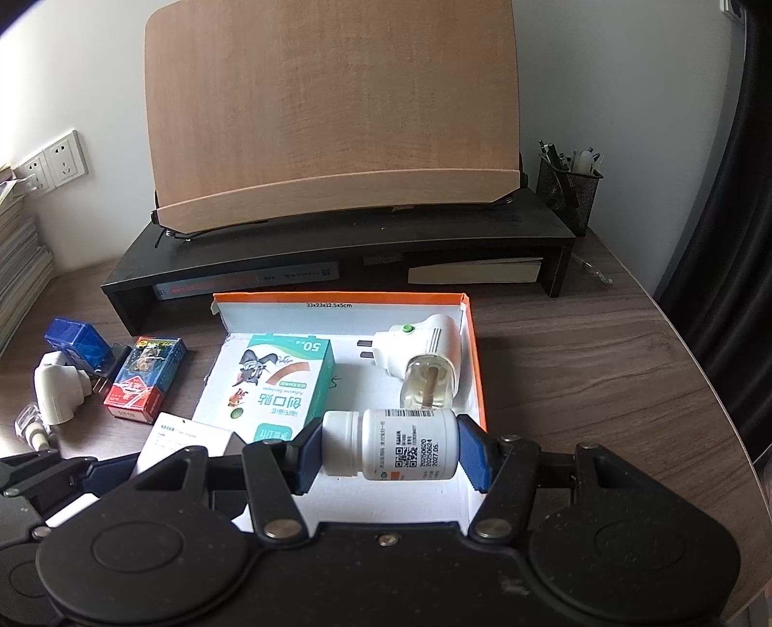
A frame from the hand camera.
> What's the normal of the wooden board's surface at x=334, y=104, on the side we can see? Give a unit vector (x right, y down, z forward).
(0.06, 0.45, -0.89)
